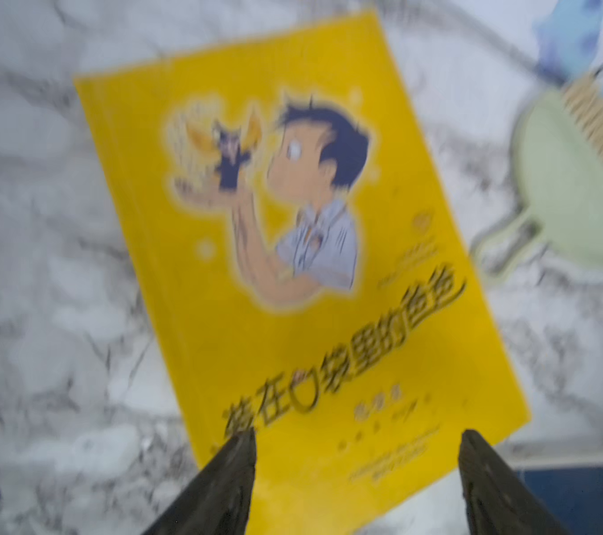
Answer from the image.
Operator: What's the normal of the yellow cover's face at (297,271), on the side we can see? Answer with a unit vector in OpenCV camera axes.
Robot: (0.09, -0.16, -0.98)
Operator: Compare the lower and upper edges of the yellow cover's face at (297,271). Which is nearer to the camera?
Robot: the lower edge
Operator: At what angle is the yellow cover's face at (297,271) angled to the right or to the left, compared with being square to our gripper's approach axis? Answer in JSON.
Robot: {"direction": "right", "degrees": 17}
